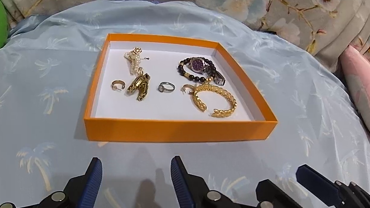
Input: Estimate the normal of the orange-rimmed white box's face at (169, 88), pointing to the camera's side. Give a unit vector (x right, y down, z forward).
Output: (0.23, -0.73, -0.64)
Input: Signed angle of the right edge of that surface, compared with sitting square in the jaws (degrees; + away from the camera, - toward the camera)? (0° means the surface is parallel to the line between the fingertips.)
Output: 2
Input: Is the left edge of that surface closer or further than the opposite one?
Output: closer
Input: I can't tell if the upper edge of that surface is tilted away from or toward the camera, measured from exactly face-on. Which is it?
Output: away
